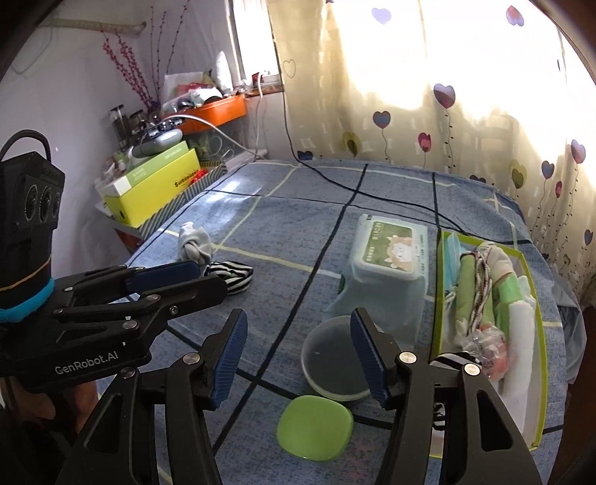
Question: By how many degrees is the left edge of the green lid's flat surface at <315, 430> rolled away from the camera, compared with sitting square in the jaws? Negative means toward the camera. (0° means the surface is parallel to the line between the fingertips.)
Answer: 7

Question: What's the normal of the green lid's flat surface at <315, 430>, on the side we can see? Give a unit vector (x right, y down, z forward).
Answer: (-0.12, -0.73, -0.67)

